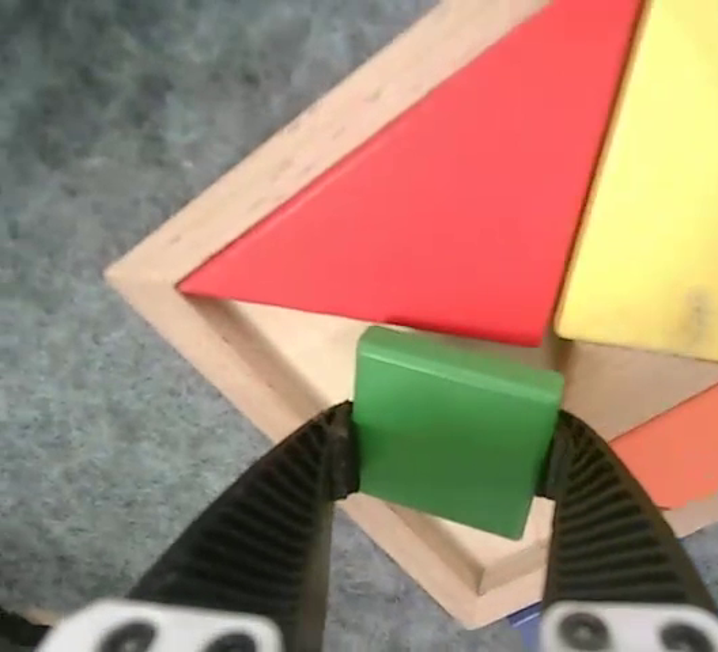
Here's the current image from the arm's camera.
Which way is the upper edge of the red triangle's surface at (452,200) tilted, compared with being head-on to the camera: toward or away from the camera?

toward

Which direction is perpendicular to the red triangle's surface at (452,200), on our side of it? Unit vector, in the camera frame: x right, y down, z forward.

x=-0.13, y=0.43, z=-0.89

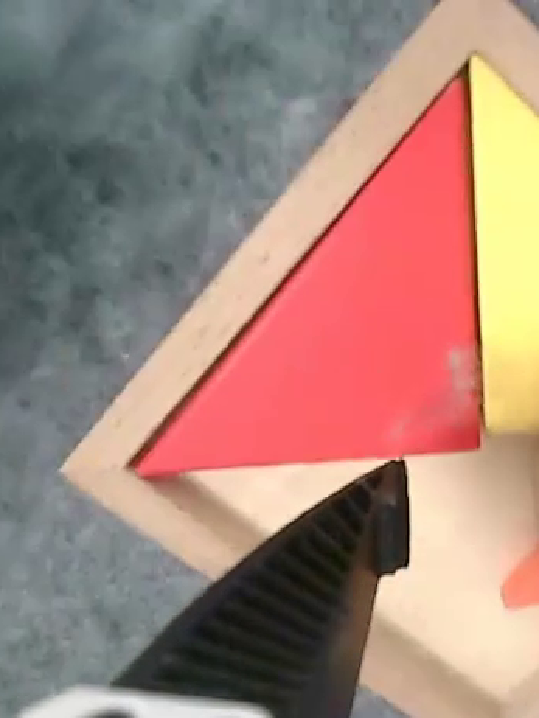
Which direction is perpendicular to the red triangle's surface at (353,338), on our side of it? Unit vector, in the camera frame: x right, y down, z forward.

x=-0.23, y=0.25, z=-0.94

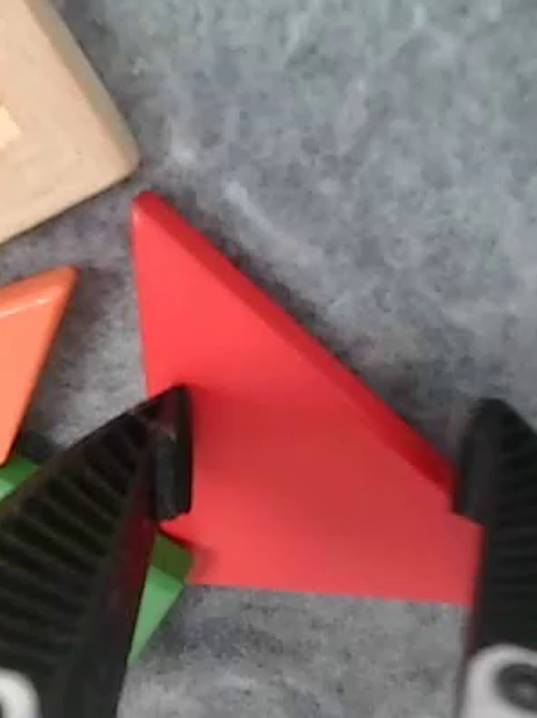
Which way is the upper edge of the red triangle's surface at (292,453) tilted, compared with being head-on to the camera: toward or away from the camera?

toward

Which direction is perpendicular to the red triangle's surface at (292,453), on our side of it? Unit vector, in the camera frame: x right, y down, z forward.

x=-0.08, y=0.58, z=-0.81

